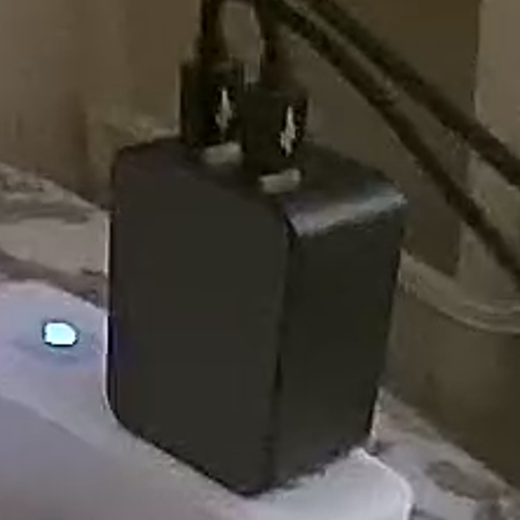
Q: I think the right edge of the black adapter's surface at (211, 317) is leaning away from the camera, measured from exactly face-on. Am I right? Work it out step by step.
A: Normal (right, down, forward): (-0.56, 0.27, -0.78)
Result: No
